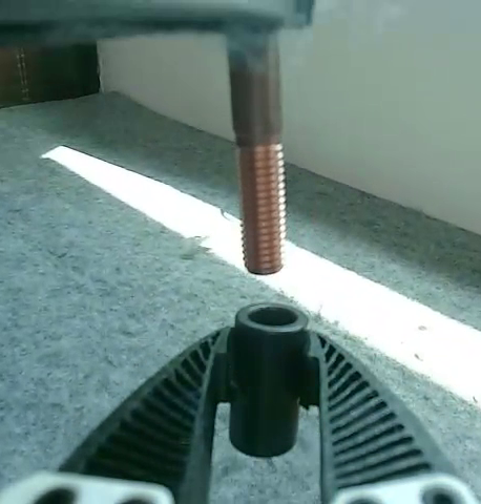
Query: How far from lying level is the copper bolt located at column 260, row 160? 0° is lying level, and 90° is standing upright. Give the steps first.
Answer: Ends: upper column 254, row 33; lower column 265, row 274
Axis, lower to upper (right, down, forward): (-0.06, -0.96, -0.26)
Up: (0.05, -0.84, -0.55)
Result: 71 deg
